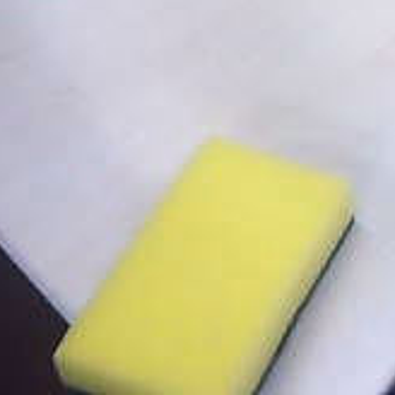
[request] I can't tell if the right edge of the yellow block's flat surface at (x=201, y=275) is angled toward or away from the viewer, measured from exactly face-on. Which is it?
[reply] Toward
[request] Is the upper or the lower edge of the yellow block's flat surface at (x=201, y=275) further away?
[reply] Upper
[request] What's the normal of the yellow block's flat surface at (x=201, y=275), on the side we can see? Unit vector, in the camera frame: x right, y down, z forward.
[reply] [-0.16, -0.50, -0.85]
